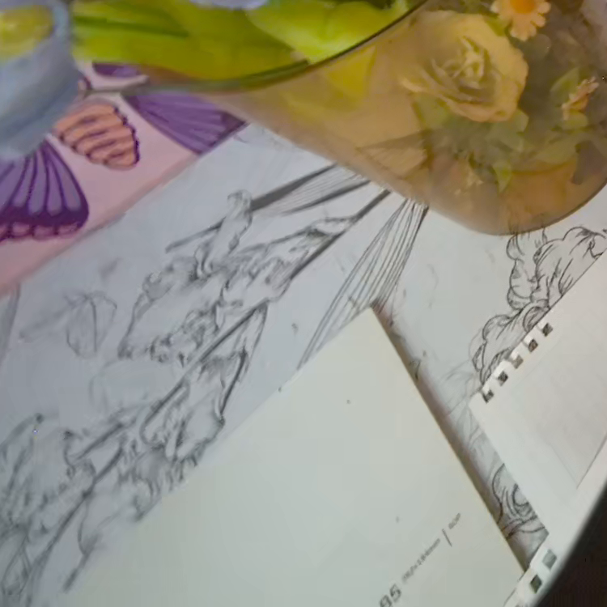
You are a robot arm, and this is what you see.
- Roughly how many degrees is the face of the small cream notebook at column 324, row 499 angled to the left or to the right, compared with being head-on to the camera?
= 42 degrees to the left.
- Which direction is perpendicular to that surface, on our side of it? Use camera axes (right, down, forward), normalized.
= x=-0.69, y=-0.29, z=-0.67
